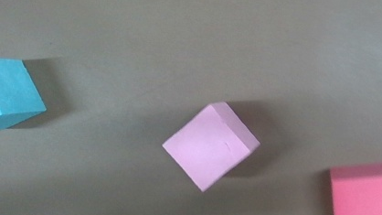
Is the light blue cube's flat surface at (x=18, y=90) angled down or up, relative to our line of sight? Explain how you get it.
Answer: Normal (right, down, forward): (0.84, -0.40, -0.36)
Result: up
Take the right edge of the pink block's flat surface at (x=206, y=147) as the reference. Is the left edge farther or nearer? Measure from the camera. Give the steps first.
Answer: Normal (right, down, forward): (-0.33, 0.04, -0.94)
Result: farther
